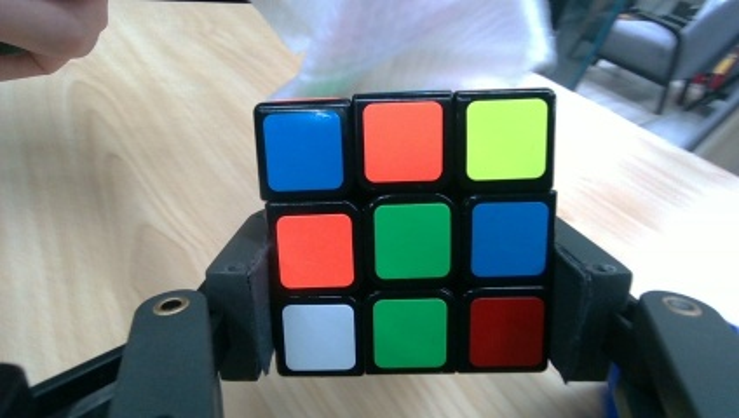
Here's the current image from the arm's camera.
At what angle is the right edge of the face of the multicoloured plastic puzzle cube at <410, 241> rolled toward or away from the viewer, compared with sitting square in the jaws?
2 degrees toward the viewer.
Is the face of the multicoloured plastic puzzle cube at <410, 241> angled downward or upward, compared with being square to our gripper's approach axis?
Upward.
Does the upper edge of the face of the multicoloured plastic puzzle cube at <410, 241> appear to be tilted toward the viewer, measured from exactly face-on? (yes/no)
Yes.
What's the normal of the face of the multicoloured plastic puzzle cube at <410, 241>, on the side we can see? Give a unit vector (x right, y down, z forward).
x=-0.03, y=0.17, z=-0.99
